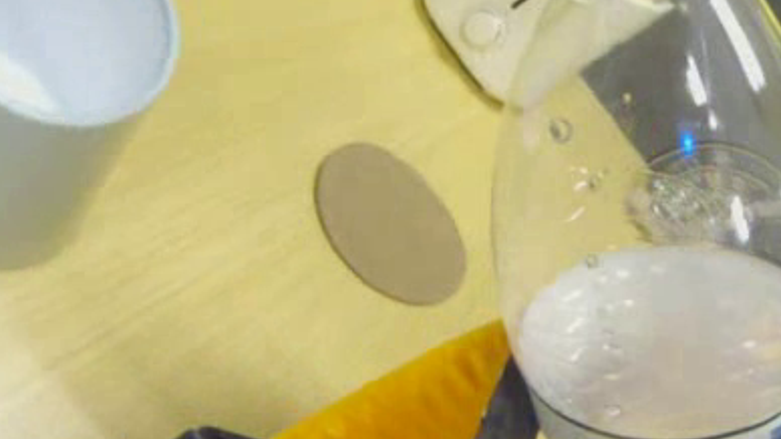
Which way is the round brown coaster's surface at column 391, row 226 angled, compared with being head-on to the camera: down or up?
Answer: up
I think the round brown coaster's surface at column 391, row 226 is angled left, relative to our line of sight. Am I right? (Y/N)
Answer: N
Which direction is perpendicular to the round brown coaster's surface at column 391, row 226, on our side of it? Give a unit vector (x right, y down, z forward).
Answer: x=0.59, y=-0.45, z=-0.67
